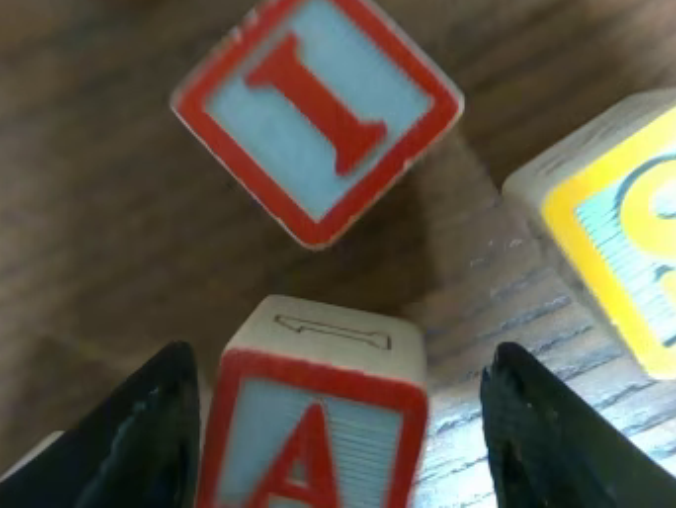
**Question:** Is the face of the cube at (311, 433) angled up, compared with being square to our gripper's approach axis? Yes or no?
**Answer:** yes

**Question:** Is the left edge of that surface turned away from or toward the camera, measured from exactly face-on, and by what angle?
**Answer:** 4° away

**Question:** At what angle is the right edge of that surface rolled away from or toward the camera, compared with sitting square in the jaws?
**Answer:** 2° toward

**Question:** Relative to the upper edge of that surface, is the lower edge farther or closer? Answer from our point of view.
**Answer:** farther

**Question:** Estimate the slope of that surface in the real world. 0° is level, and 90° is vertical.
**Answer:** 4°

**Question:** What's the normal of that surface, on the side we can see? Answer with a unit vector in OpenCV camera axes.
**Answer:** (-0.03, 0.13, -0.99)

